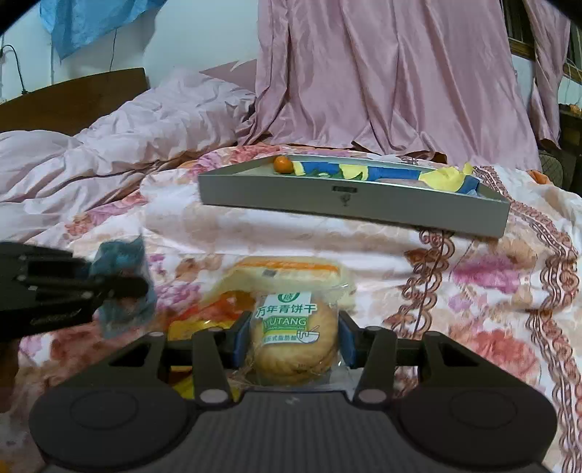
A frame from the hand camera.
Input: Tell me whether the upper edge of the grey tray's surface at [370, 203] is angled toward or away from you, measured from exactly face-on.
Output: Toward
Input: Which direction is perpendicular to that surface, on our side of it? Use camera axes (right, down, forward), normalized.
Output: (-0.37, 0.49, -0.79)
